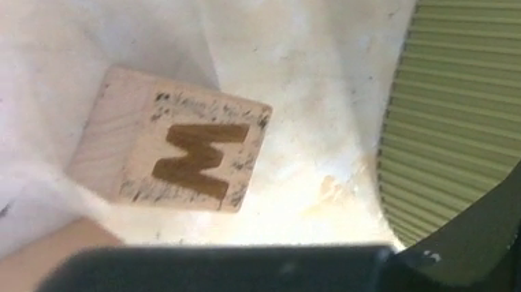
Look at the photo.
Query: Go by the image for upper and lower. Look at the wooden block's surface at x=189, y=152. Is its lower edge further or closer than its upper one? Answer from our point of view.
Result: further
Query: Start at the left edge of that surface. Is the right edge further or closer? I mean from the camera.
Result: further
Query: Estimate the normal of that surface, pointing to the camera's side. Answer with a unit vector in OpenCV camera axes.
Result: [0.43, 0.19, -0.88]
